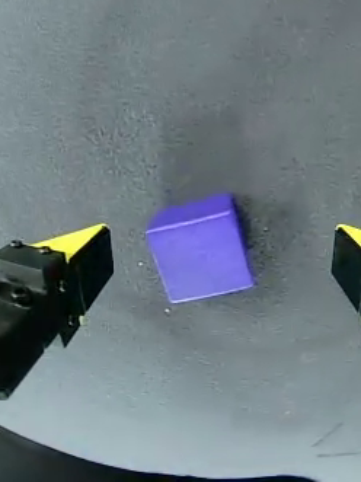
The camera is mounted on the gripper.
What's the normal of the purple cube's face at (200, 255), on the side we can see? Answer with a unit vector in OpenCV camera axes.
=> x=-0.17, y=0.34, z=-0.93
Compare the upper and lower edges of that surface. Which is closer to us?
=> Upper.
